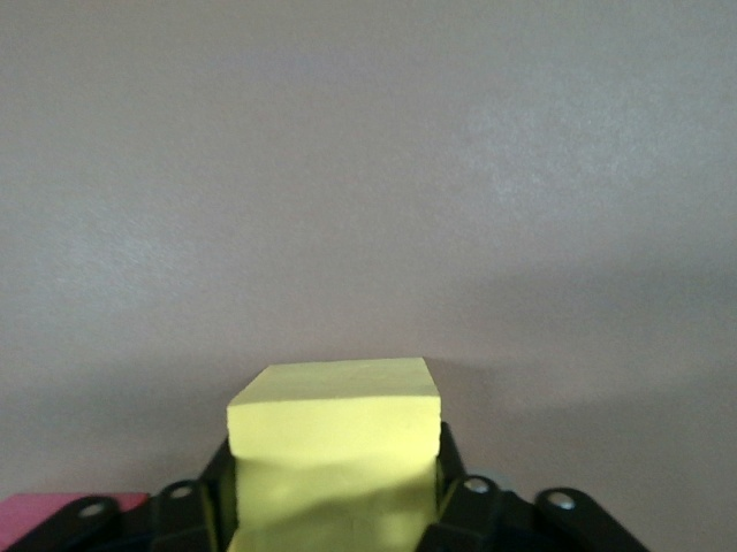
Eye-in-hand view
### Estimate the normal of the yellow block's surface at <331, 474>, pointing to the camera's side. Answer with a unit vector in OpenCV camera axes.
[-0.05, 0.04, -1.00]

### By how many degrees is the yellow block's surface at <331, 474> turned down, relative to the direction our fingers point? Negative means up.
-4

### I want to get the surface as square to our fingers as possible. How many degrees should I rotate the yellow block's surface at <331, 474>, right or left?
Turn it 3° right.

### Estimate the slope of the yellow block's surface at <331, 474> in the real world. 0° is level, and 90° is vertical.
1°.

